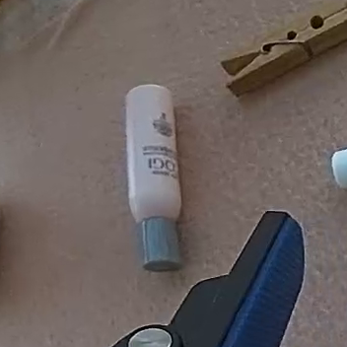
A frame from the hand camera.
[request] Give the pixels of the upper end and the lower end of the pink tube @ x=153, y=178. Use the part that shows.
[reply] x=149, y=84 and x=162, y=271
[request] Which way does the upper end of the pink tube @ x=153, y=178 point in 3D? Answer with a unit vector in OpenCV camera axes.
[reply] (-0.06, -0.93, 0.35)
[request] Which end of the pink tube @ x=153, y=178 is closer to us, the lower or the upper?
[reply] the lower end
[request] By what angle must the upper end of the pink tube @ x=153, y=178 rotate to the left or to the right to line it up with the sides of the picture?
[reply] turn it 4 degrees to the right
